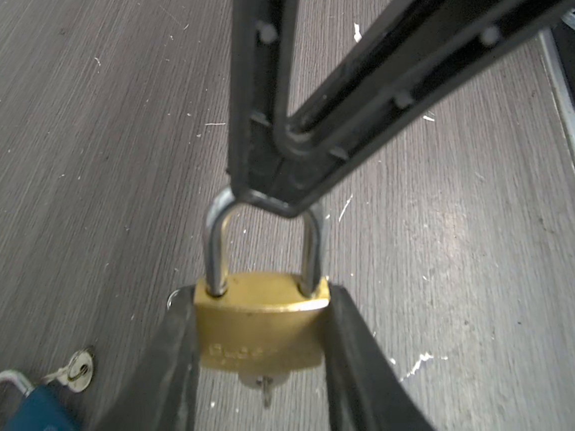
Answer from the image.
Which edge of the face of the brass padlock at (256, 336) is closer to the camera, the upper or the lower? Upper.
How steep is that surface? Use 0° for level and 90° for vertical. 45 degrees.
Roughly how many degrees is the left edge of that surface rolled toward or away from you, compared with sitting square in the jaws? Away by 5 degrees.
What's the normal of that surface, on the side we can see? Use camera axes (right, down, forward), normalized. x=0.00, y=0.50, z=-0.87
